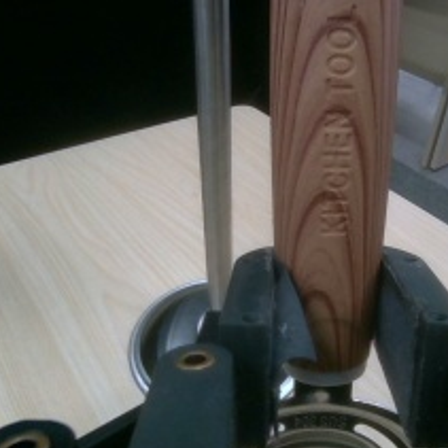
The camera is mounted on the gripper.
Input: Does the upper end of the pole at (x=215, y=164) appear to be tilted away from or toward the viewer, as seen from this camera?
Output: Toward
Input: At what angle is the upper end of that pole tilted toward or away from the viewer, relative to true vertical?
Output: Away by 5°
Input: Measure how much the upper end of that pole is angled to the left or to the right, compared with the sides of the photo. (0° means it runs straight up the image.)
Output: Left by 2°
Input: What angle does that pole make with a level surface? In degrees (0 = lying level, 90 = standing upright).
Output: 85°
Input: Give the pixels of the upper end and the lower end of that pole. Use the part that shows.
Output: (x=209, y=0) and (x=221, y=310)
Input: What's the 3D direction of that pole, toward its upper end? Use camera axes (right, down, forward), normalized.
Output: [-0.02, -0.83, -0.55]
